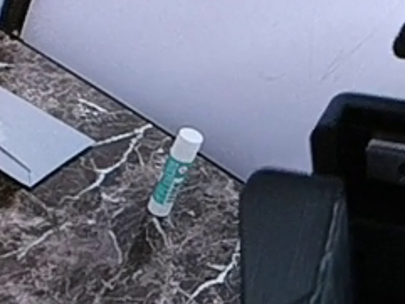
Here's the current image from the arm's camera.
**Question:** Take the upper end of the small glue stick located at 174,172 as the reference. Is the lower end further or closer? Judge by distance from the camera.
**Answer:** further

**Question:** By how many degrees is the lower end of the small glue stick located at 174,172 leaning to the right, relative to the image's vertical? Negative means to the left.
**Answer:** -24

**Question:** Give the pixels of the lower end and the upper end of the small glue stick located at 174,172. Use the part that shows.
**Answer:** 156,216 and 194,130

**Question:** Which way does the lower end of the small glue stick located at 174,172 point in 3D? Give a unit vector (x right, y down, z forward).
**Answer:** x=-0.37, y=0.80, z=0.48

